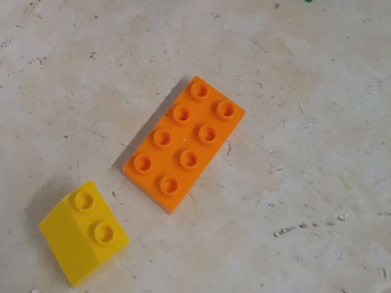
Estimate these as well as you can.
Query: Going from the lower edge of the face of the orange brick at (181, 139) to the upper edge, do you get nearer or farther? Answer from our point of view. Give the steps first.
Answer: Normal (right, down, forward): (0.16, -0.31, -0.94)
Result: farther
